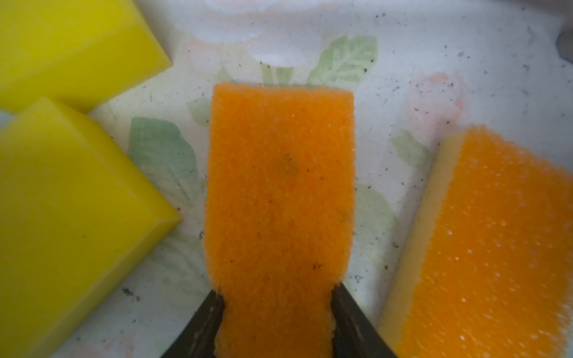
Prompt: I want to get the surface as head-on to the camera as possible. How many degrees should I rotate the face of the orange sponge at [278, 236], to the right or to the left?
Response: turn it left by 4°

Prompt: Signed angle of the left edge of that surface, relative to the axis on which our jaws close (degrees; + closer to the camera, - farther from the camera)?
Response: 4

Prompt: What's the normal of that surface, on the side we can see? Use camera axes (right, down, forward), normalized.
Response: (0.11, -0.11, -0.99)

